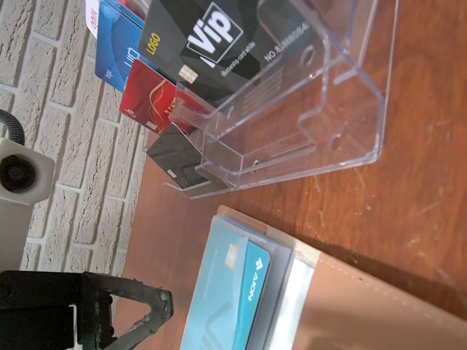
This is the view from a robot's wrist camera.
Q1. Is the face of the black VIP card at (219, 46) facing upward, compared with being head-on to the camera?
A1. No.

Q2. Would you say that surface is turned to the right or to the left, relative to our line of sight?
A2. Left.

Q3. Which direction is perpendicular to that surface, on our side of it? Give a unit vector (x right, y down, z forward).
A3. (-0.35, 0.88, -0.33)

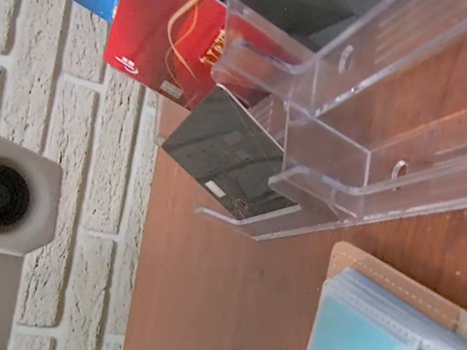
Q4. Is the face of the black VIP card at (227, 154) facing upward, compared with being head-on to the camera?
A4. No.

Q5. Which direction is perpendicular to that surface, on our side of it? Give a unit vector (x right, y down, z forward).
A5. (-0.60, 0.73, -0.33)

